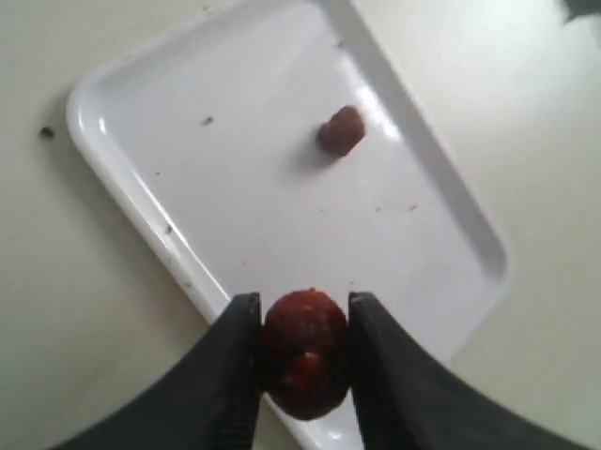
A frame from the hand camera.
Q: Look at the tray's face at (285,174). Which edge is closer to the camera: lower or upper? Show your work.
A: Normal (right, down, forward): (0.39, -0.11, -0.91)
Result: Lower.
